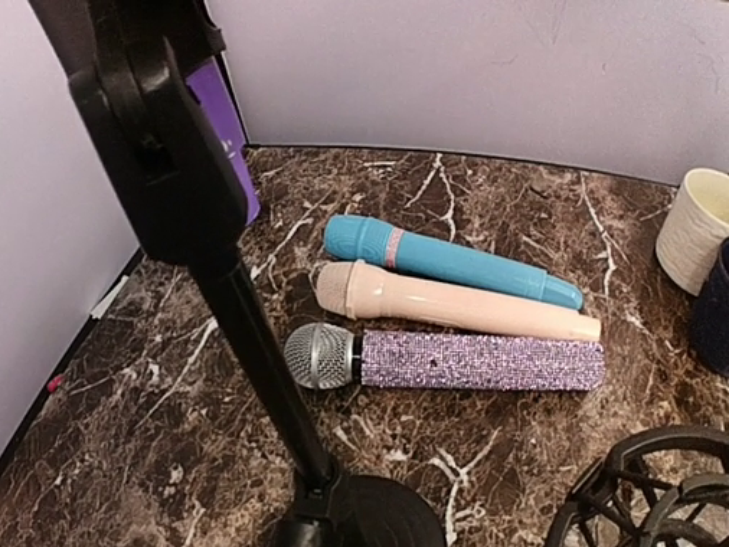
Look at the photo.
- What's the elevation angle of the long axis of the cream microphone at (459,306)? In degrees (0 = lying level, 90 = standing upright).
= 3 deg
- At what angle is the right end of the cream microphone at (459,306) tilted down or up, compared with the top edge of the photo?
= down by 9 deg
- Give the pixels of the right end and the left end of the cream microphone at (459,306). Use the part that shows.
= (600,332) and (316,284)
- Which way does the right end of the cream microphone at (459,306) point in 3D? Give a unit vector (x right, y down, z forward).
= (0.97, 0.13, -0.19)
